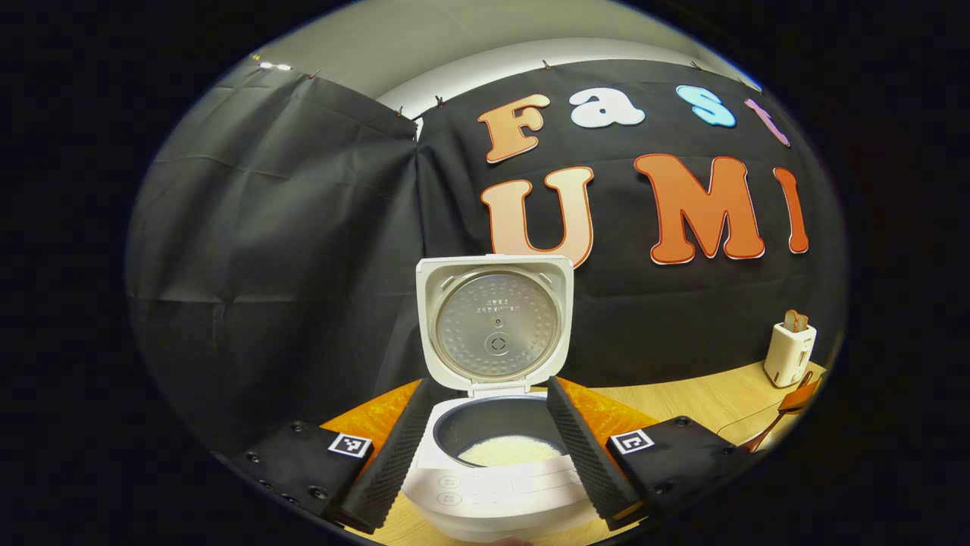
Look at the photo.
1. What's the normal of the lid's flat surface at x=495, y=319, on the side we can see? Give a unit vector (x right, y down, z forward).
(0.01, 0.11, -0.99)
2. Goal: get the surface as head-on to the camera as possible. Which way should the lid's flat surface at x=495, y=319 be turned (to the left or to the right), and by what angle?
Turn it left by 3 degrees
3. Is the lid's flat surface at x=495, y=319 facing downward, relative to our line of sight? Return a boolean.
True
